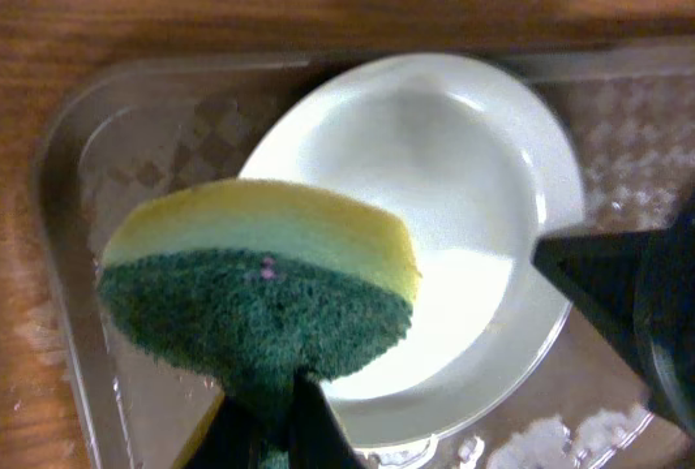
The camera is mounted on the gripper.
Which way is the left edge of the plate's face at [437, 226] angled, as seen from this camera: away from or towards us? Towards
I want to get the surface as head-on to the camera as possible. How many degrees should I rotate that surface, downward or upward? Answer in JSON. {"turn": "up", "degrees": 16}
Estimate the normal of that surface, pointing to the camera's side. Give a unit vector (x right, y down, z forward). [0.38, 0.25, -0.89]
